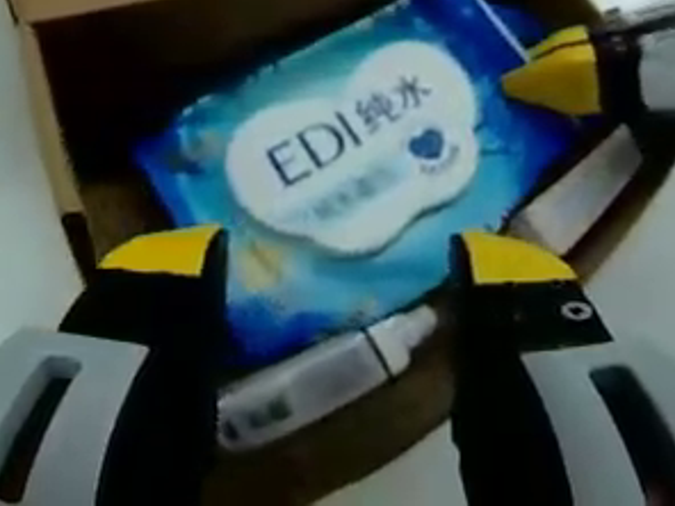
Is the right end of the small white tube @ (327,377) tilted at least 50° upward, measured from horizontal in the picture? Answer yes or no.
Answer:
No
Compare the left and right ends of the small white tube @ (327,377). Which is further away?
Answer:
Right
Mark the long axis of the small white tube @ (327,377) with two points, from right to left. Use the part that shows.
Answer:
(439,316) and (208,425)
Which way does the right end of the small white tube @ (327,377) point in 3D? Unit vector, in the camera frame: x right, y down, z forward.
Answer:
[0.82, -0.34, 0.46]
